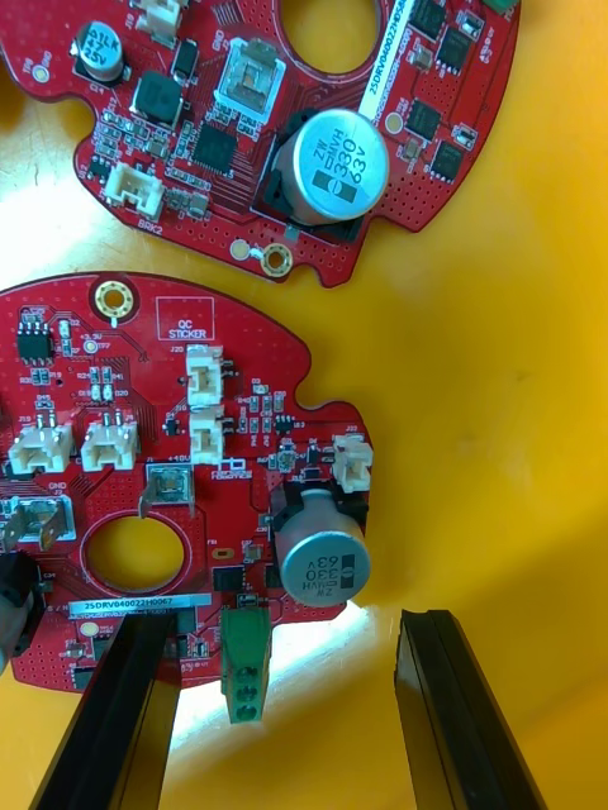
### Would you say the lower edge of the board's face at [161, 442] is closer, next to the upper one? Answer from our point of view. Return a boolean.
false

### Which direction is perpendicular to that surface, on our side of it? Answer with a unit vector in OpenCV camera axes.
x=0.17, y=0.35, z=-0.92

